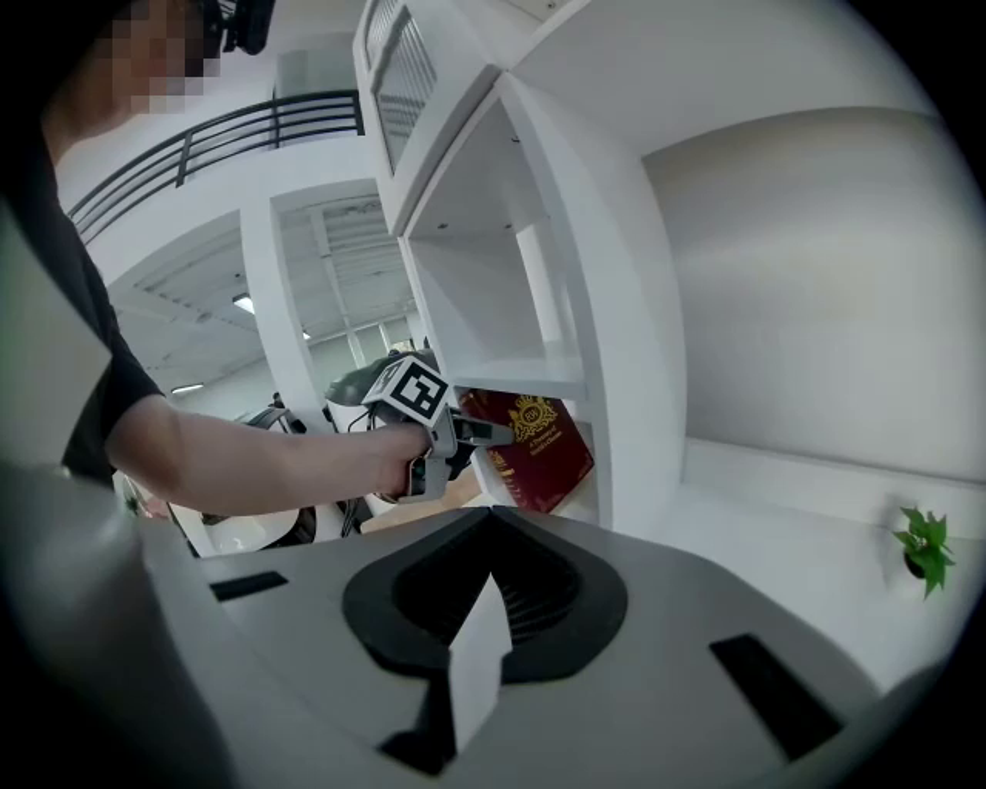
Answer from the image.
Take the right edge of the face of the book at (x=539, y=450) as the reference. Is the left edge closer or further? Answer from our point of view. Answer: closer
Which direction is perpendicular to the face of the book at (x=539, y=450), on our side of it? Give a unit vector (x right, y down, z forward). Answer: (0.40, -0.28, -0.87)
